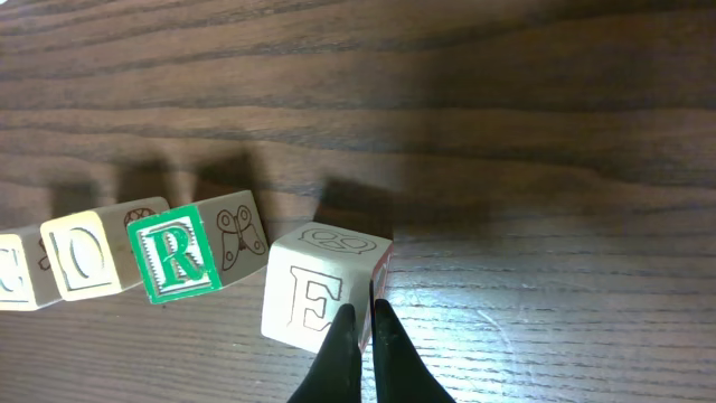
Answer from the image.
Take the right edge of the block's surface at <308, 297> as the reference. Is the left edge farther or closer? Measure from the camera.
Farther
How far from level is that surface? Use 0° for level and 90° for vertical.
1 deg
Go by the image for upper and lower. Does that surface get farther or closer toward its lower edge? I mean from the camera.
Farther
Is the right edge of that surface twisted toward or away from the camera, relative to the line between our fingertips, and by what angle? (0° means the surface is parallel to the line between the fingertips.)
Toward by 17 deg
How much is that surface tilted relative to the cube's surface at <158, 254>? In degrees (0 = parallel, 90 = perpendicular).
1 deg
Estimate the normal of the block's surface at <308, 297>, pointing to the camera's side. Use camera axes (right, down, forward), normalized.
[-0.28, 0.13, -0.95]
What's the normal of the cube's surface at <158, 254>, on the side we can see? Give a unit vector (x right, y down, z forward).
[-0.27, 0.14, -0.95]
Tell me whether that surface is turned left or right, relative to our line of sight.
Left
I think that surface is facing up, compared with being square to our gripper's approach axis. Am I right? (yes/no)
Yes
